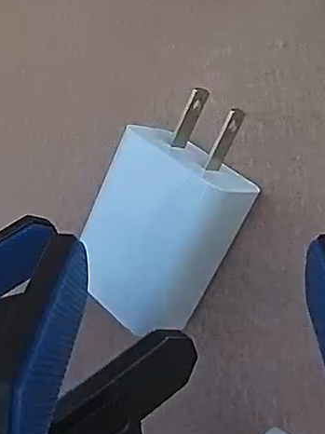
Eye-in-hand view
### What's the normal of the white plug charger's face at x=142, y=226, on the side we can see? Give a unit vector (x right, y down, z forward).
x=-0.60, y=0.04, z=-0.80

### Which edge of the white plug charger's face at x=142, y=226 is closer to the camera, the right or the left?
The right edge.

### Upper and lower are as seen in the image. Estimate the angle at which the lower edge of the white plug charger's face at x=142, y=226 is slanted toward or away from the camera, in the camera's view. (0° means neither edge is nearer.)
Away from the camera by 4°.

